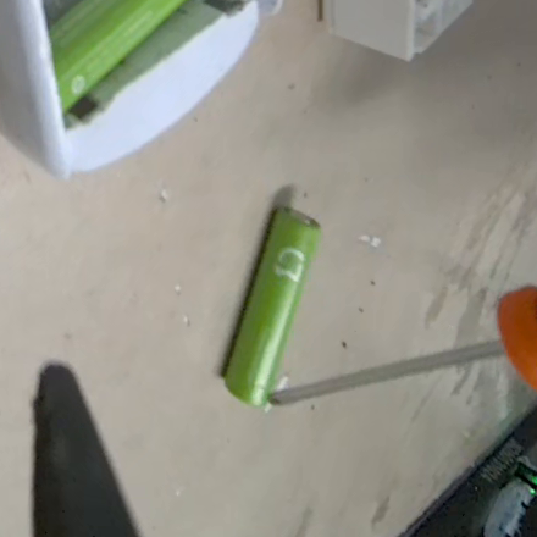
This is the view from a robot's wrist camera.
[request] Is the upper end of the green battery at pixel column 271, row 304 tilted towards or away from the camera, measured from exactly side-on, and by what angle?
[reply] Towards by 16 deg
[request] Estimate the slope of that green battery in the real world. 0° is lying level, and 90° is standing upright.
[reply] 2 deg
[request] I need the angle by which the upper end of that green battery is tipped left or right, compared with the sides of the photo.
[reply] Right by 16 deg
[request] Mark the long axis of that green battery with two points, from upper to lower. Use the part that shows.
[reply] column 298, row 211 and column 243, row 401
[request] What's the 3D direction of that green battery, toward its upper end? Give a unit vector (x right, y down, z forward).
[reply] x=0.33, y=-0.91, z=-0.24
